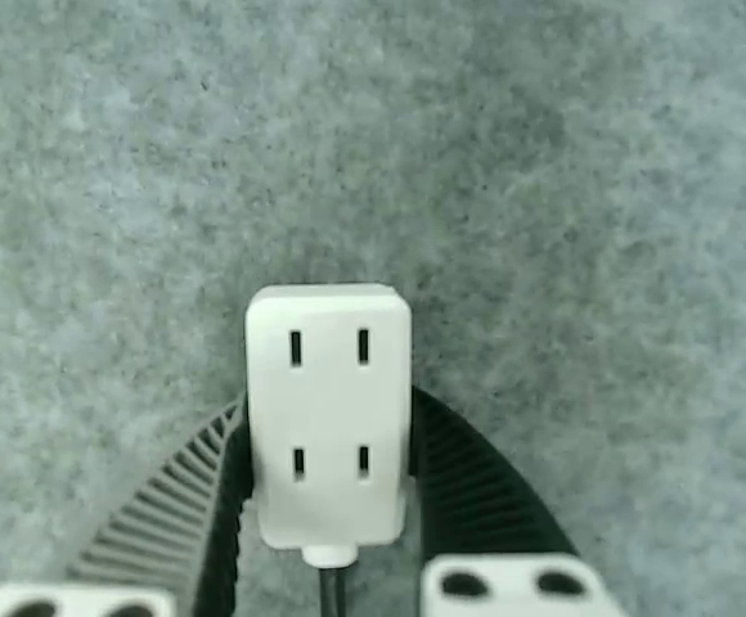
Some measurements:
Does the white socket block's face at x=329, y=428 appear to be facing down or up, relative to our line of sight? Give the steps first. Normal (right, down, forward): [0.08, 0.26, -0.96]
Result: Down
